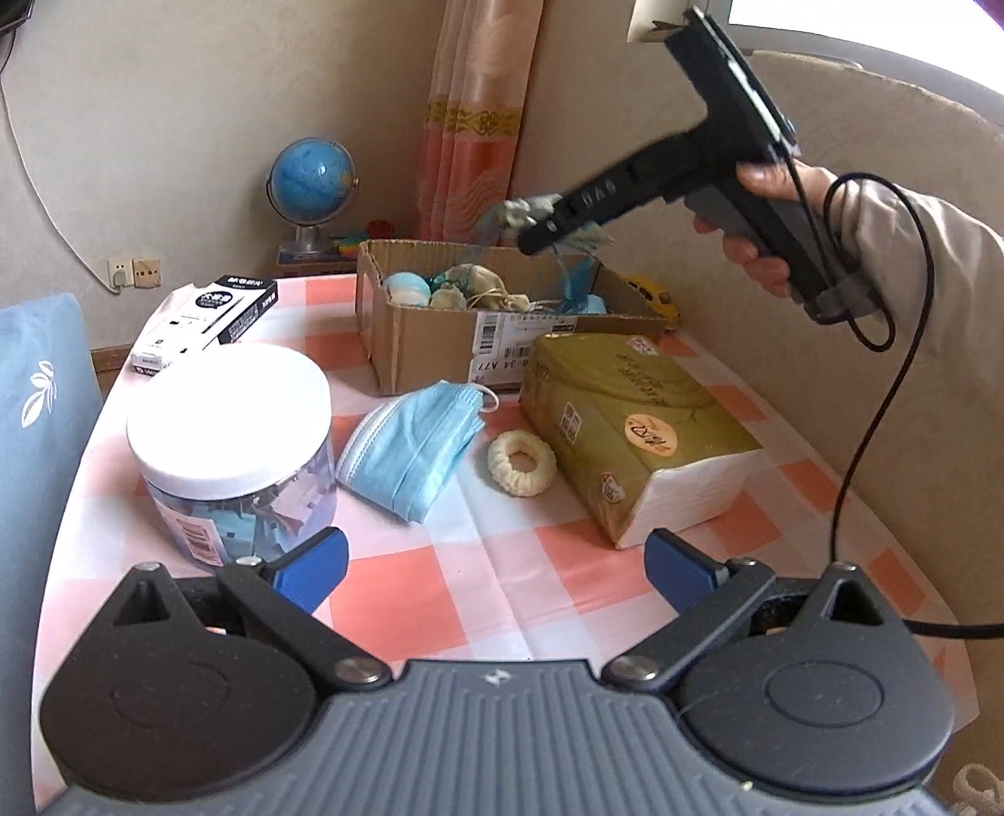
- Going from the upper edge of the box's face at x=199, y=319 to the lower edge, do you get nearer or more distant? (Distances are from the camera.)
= Nearer
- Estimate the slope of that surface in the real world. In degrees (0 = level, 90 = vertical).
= 3 degrees
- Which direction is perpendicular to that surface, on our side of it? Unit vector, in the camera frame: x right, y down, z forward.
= [0.21, -0.78, -0.58]
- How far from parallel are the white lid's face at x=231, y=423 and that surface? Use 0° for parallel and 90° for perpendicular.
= 2 degrees
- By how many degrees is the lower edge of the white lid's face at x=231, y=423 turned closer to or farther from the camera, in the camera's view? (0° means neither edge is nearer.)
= 49 degrees closer
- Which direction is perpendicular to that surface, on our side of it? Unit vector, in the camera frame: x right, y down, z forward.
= [0.24, -0.77, -0.59]
